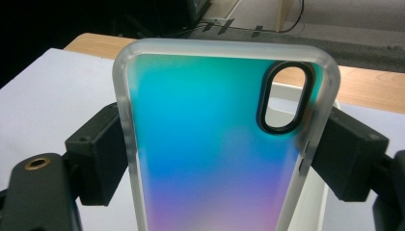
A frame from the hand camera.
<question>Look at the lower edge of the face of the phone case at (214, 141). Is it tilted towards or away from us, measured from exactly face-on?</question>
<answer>away from us</answer>
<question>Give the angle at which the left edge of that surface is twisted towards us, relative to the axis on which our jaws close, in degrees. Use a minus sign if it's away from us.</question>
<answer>-2</answer>
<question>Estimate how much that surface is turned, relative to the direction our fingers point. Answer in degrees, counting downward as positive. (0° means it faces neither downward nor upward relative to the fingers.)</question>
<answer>7</answer>
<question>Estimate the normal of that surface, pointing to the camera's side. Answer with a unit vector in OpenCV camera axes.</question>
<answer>(-0.02, 0.42, -0.91)</answer>
